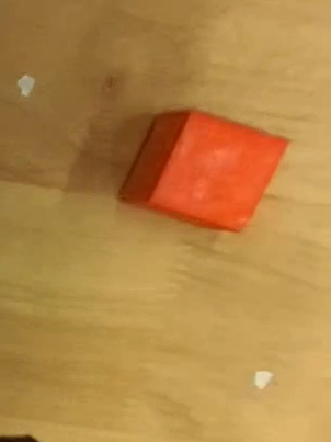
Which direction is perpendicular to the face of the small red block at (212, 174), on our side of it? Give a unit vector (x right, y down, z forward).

(0.52, 0.09, -0.85)

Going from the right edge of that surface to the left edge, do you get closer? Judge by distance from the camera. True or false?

True

